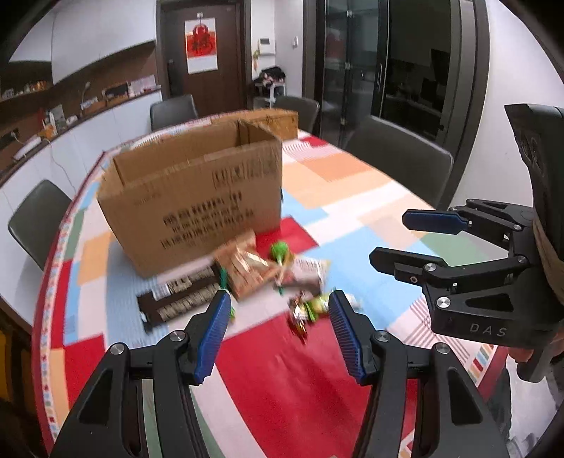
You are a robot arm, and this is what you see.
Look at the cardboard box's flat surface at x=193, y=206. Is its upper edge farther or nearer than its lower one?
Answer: Nearer
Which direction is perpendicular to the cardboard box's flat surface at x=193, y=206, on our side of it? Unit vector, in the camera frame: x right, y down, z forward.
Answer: x=0.49, y=0.62, z=-0.61
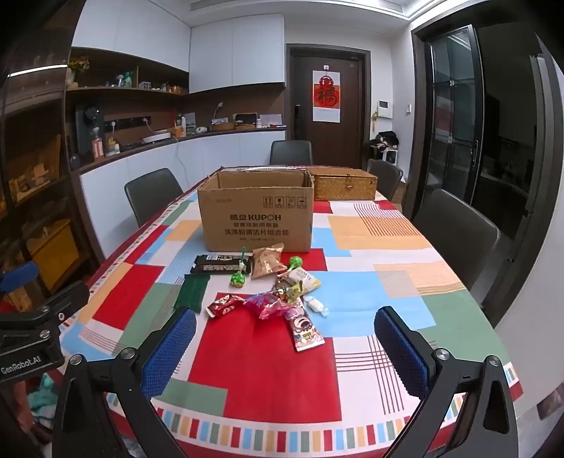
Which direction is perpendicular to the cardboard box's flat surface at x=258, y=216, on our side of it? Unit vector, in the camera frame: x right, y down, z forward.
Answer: x=-0.04, y=0.50, z=-0.86
